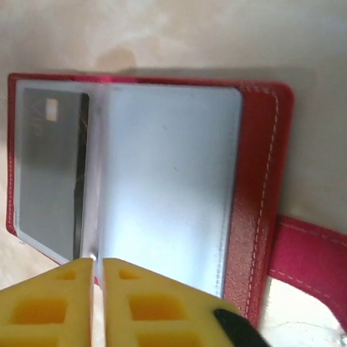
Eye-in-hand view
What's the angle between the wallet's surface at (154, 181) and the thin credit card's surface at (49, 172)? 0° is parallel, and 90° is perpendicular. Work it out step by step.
Normal (right, down, forward): x=-0.50, y=0.16, z=-0.85
Other normal: x=-0.54, y=0.15, z=-0.83
Result: 3°
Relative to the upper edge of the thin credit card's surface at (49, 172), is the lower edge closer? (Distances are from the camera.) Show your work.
Normal (right, down, forward): x=-0.54, y=0.15, z=-0.83
Result: no
